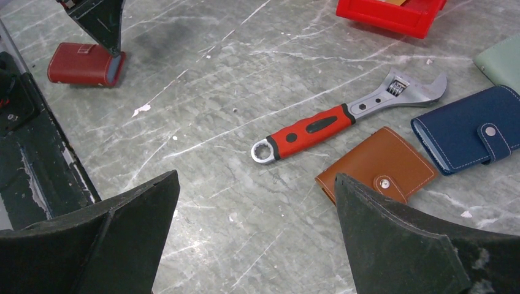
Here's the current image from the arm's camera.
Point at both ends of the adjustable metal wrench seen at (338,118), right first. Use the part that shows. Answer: (443,69) and (252,158)
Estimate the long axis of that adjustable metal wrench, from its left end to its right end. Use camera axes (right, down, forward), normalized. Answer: [0.90, -0.43, -0.04]
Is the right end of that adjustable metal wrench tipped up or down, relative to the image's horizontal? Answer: Up.
